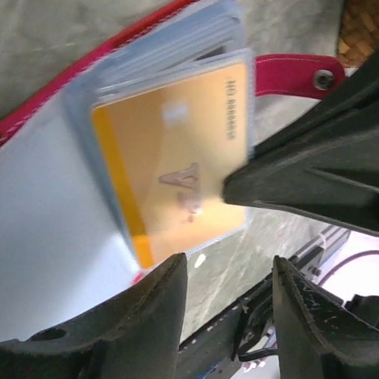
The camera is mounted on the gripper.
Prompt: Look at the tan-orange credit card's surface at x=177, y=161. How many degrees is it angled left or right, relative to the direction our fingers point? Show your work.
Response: Normal (right, down, forward): (0.43, 0.58, -0.69)
Fingers: (0.10, -0.73, 0.68)
Result: 32° right

